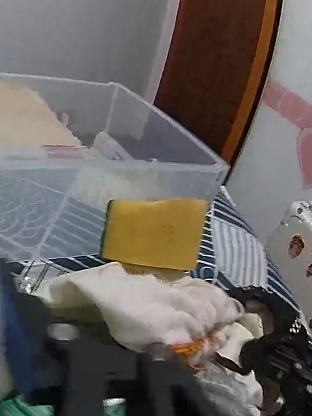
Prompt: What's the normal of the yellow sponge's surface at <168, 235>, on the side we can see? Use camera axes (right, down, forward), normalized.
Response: x=0.71, y=-0.03, z=-0.71

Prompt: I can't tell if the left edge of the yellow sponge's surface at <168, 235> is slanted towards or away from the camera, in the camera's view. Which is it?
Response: Towards.

